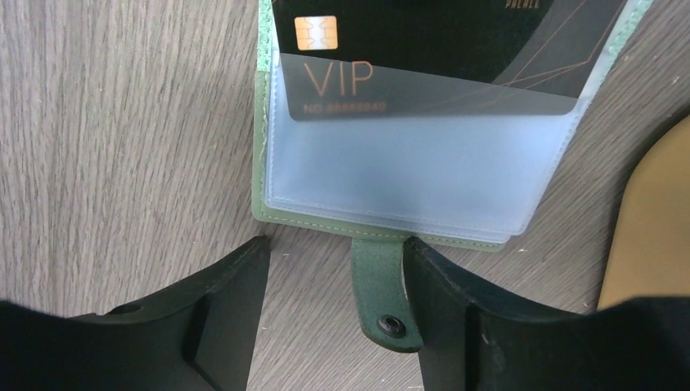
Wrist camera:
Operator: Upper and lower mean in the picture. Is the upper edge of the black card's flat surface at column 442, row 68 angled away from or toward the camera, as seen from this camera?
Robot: toward
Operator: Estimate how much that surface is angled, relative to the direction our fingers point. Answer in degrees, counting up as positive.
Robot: 11
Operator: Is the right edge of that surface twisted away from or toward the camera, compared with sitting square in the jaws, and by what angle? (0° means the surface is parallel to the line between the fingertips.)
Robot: toward by 2 degrees
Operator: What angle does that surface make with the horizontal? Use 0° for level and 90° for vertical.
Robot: 4 degrees
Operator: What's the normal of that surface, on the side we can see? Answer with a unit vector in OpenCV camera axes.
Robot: x=-0.03, y=0.62, z=-0.79
